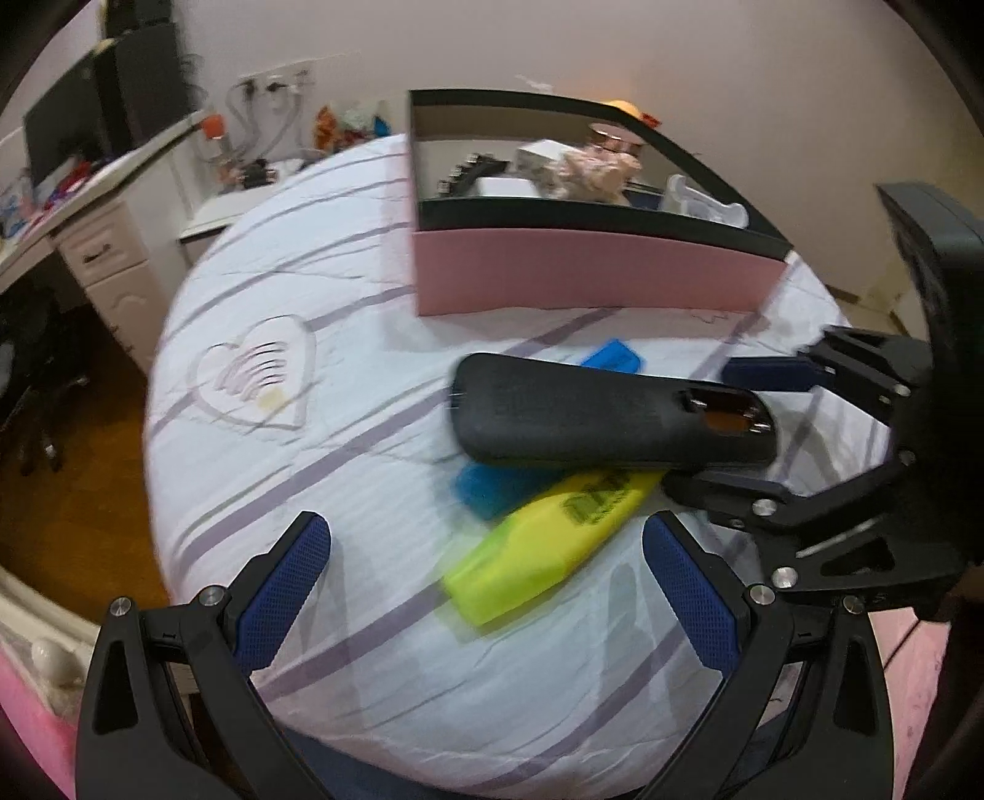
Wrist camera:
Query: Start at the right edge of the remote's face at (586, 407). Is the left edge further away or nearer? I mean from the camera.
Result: nearer
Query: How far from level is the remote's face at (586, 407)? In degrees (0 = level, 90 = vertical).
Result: 5°
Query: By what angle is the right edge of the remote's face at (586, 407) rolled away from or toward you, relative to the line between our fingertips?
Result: 8° away
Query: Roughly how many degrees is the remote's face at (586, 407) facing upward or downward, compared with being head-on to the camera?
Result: 36° up
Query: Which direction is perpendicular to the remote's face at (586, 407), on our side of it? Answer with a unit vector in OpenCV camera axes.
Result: x=0.17, y=-0.57, z=-0.81
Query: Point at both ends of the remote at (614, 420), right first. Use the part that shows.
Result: (778, 435) and (447, 406)
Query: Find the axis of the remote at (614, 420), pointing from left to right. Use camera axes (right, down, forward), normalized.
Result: x=0.98, y=0.09, z=0.16
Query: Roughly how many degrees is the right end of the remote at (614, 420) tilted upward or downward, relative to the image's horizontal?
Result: 5° down
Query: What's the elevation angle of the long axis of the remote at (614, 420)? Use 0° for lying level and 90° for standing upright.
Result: 5°
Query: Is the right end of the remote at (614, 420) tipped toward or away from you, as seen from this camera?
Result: away
